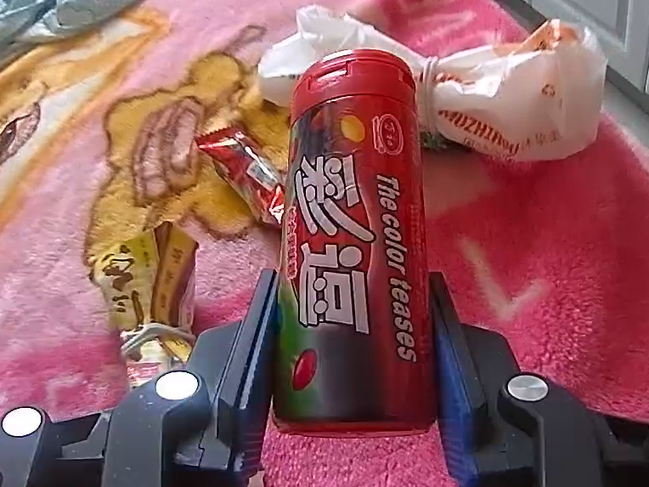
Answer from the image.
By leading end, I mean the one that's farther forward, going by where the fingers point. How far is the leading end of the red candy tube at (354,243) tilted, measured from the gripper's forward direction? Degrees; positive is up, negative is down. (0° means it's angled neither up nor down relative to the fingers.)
43
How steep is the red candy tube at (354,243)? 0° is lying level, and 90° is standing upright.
12°
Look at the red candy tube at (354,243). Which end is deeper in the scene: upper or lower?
Upper
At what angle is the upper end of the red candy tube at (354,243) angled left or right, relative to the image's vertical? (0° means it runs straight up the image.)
1° right
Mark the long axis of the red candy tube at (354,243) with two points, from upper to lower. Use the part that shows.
(356,49) and (351,435)
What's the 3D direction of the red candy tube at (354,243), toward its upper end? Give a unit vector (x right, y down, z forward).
(0.04, -0.92, 0.39)
